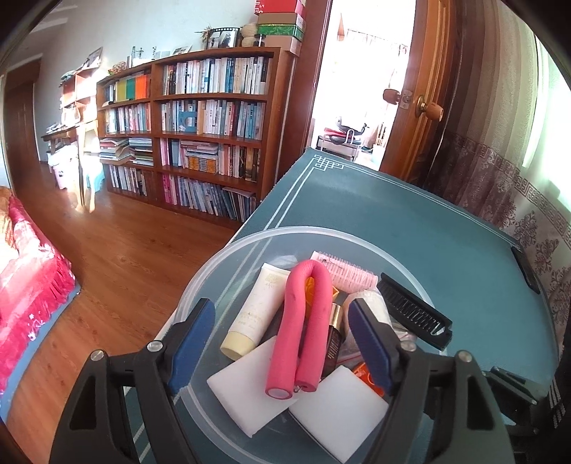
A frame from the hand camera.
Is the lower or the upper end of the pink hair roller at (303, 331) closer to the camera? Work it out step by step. Ends: upper (313, 260); lower (290, 401)
Axis, lower to upper (right, down, forward): [0.17, -0.50, 0.85]
Result: Lower.
